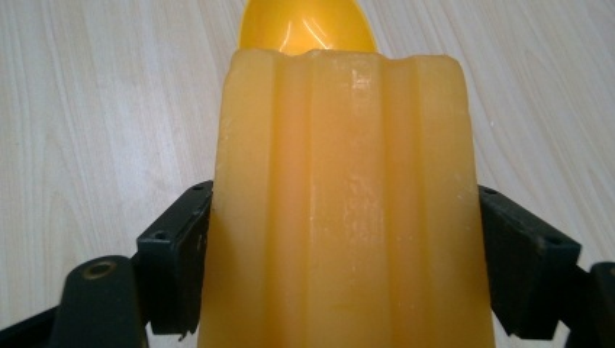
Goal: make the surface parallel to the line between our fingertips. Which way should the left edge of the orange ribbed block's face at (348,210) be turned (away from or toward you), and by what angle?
0°

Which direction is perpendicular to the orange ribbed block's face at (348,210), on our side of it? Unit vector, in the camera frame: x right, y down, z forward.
(0.00, -0.21, -0.98)

